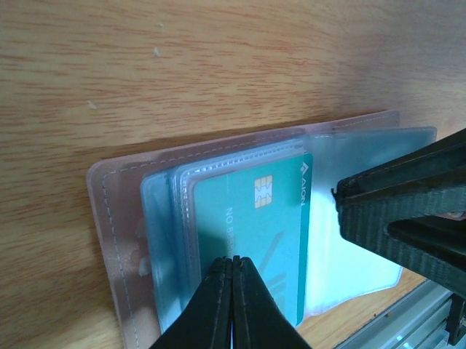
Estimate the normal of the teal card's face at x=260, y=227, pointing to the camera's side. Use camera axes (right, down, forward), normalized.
x=0.59, y=0.23, z=-0.77
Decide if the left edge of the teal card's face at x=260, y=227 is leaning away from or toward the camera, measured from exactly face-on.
toward
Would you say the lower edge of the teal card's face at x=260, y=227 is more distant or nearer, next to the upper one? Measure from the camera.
more distant
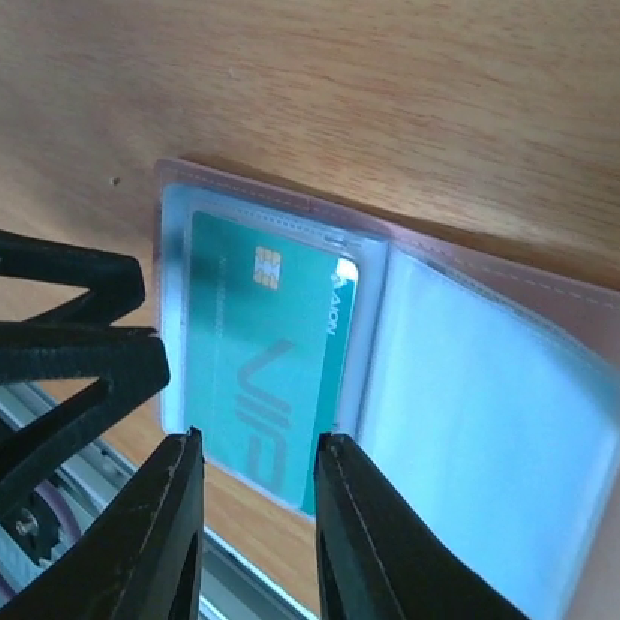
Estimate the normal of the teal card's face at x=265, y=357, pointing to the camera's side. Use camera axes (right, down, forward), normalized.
x=-0.52, y=0.34, z=-0.78
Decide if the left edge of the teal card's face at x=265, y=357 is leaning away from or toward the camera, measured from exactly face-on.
away
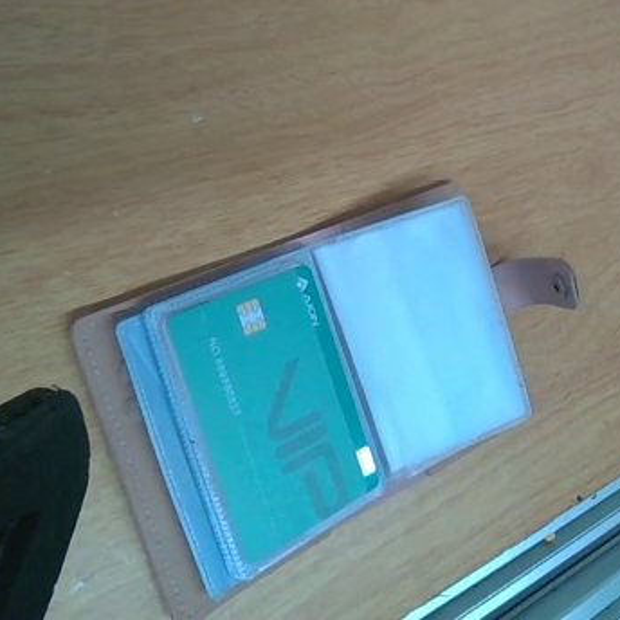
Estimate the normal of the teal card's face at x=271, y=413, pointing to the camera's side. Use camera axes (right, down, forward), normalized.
x=0.42, y=0.01, z=-0.91
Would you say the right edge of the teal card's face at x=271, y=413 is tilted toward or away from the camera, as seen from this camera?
away
